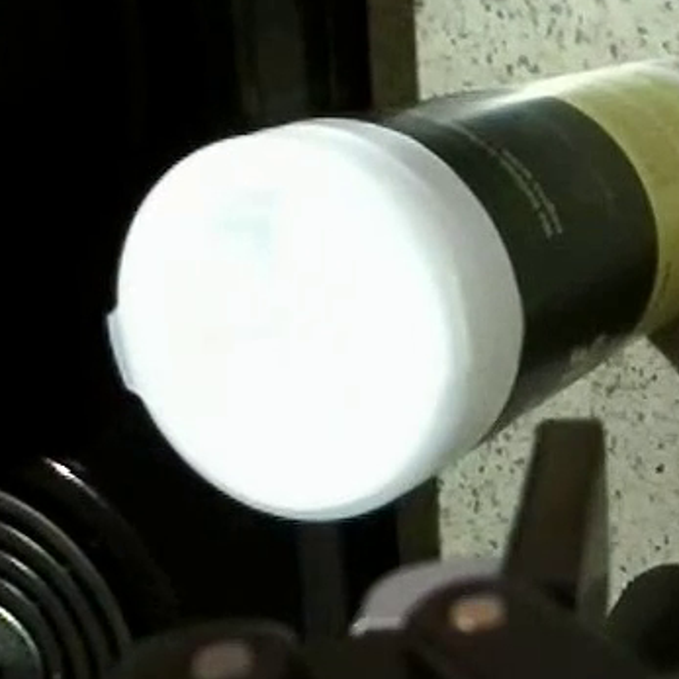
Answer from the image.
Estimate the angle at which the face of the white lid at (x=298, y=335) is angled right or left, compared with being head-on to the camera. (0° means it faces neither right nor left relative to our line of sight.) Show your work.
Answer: Normal (right, down, forward): (-0.48, 0.18, -0.86)
Result: 31° left
